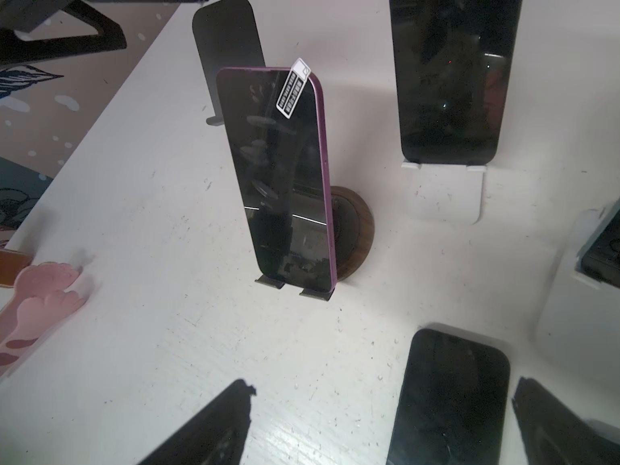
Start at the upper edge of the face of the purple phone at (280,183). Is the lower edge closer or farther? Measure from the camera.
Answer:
Farther.
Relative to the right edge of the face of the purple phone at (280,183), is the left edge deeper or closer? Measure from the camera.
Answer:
Deeper.
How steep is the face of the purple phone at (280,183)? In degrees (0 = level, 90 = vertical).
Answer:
47°.
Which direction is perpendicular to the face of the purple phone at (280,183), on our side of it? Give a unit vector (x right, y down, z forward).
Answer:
(-0.53, 0.44, -0.72)
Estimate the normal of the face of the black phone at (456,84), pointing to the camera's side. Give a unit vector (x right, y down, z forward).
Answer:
(-0.44, 0.69, -0.57)
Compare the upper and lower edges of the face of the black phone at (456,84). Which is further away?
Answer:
The lower edge.
